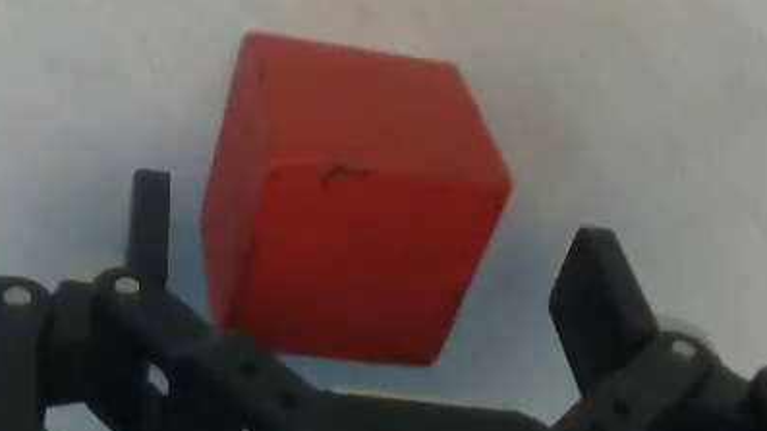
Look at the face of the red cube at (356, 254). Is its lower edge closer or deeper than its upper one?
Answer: Deeper.
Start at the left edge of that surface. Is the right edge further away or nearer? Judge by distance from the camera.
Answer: Further away.
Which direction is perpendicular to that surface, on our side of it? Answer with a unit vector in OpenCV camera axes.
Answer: x=0.22, y=0.57, z=-0.79
